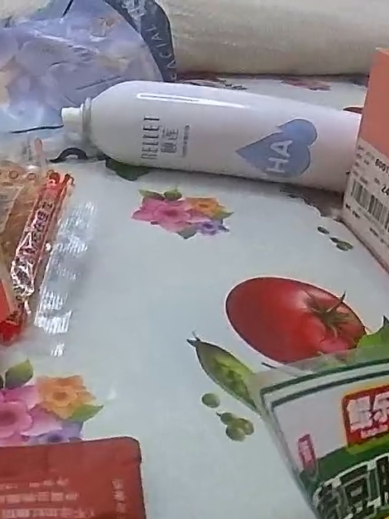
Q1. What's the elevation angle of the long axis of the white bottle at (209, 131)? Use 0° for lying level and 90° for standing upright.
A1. 1°

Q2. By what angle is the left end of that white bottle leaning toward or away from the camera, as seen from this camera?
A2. toward the camera by 4°

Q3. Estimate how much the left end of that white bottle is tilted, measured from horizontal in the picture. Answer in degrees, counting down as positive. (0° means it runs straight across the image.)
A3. -7

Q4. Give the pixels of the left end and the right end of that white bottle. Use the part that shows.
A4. (62, 121) and (355, 156)

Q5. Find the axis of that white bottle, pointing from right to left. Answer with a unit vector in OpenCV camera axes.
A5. x=-0.99, y=-0.10, z=-0.05

